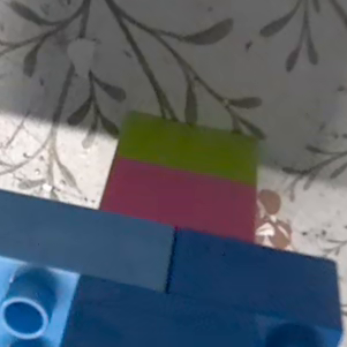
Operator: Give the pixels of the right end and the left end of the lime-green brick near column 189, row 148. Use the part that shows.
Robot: column 260, row 163 and column 119, row 133
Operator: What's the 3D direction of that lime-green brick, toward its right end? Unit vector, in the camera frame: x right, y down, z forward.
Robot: (0.98, 0.20, -0.02)
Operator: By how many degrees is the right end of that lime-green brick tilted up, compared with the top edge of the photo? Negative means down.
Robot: -12
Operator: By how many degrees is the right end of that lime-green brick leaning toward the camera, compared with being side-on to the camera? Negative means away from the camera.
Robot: 0
